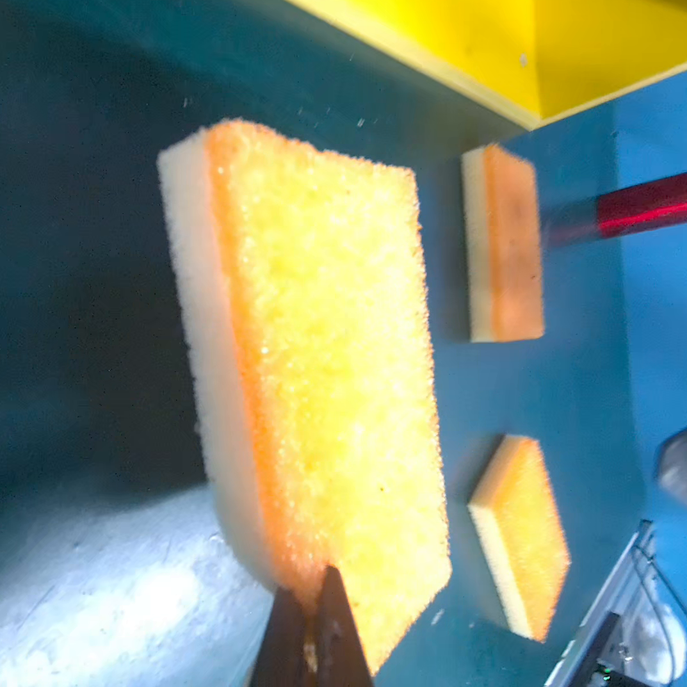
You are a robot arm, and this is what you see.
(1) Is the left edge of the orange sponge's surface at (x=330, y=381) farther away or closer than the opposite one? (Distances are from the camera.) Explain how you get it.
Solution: Normal (right, down, forward): x=0.75, y=-0.09, z=-0.65
Result: Closer
